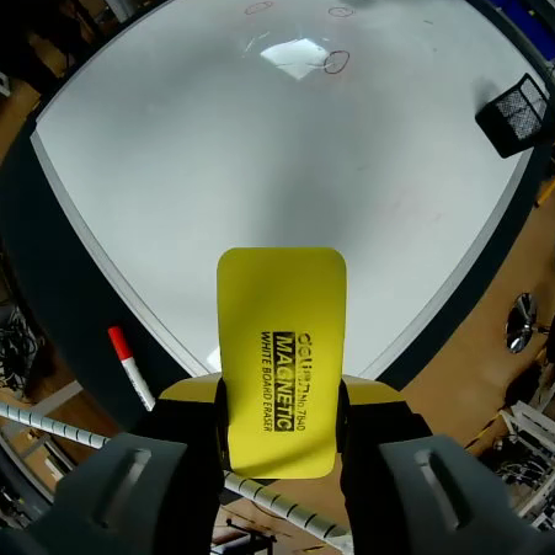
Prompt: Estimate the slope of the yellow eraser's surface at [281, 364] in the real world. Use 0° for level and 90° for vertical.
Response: 5°

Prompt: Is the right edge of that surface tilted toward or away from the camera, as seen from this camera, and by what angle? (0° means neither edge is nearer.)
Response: 1° toward the camera

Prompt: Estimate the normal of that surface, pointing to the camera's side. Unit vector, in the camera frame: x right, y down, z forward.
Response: (-0.03, 0.00, -1.00)

